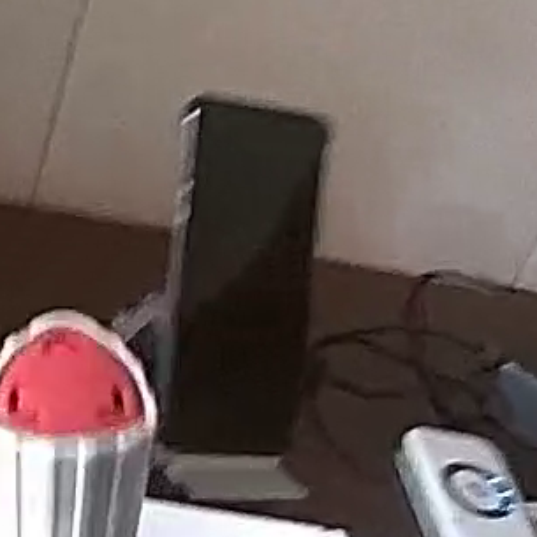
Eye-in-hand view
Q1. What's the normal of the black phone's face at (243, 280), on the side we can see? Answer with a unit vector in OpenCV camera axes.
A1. x=0.48, y=0.08, z=-0.87

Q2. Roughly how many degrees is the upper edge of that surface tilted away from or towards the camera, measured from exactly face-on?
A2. 6 degrees towards the camera

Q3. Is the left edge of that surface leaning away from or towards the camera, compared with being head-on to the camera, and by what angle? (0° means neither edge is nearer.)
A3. 27 degrees towards the camera

